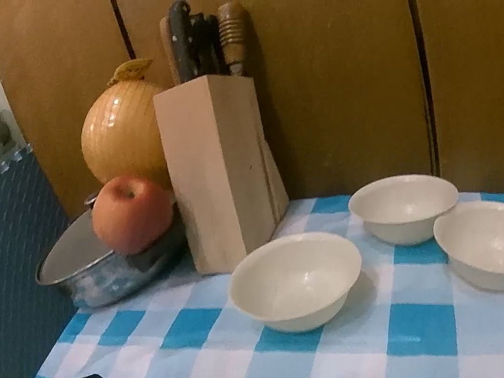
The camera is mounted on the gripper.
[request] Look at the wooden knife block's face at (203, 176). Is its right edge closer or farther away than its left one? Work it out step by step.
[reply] Normal (right, down, forward): x=-0.38, y=0.24, z=-0.89
Result: Closer.
